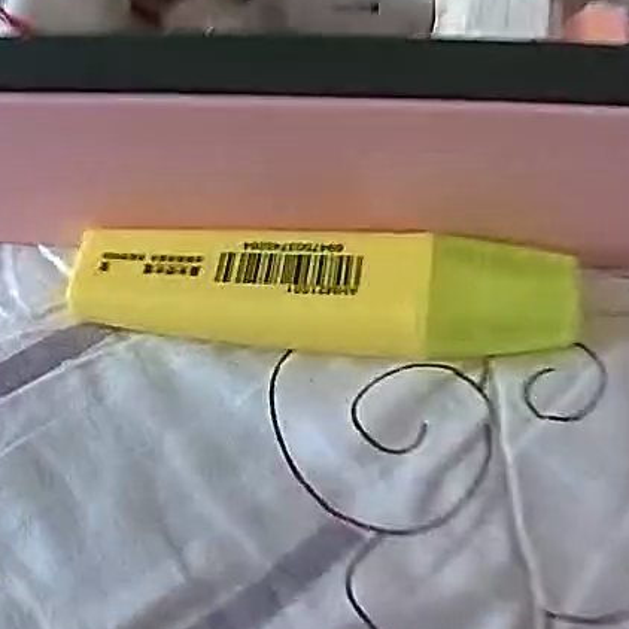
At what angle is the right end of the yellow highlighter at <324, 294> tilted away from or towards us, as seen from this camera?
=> 9° towards us
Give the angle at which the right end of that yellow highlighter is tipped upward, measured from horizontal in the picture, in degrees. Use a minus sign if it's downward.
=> -4
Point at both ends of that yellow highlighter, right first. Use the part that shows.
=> <580, 307> and <69, 274>
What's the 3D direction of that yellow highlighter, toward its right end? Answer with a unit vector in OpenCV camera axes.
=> (0.98, 0.07, -0.16)
